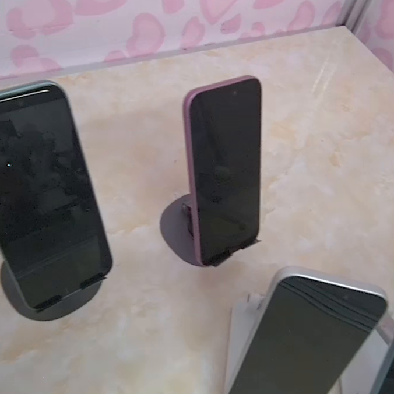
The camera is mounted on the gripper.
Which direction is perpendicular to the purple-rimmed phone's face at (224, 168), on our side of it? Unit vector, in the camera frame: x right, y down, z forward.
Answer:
[0.57, 0.37, -0.74]
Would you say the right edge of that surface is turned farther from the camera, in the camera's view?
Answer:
yep
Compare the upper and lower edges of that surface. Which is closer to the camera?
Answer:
the upper edge
